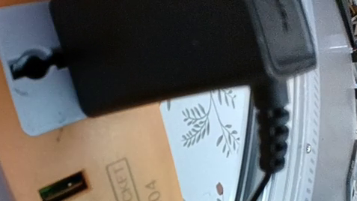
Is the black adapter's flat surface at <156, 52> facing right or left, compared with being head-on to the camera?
Left
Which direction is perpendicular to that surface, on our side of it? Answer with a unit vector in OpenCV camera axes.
(-0.54, 0.17, -0.82)
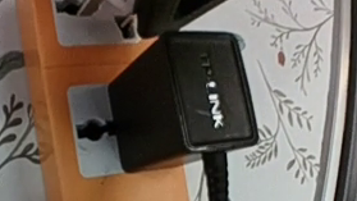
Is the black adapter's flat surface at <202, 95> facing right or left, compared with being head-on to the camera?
Right
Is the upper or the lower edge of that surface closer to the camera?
The lower edge
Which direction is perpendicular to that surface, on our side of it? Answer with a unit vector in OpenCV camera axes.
(0.43, -0.27, -0.86)
